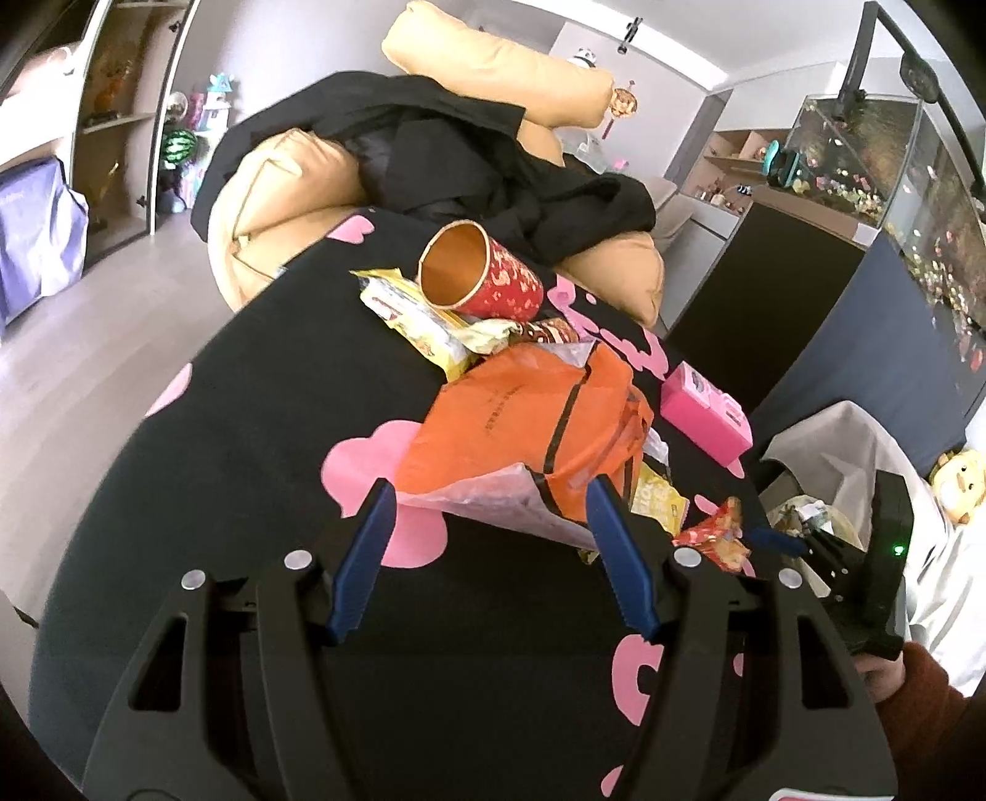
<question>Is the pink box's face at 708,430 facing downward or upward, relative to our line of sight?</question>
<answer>downward</answer>
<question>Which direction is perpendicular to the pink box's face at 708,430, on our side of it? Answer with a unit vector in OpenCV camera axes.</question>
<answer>[-0.42, 0.46, -0.78]</answer>
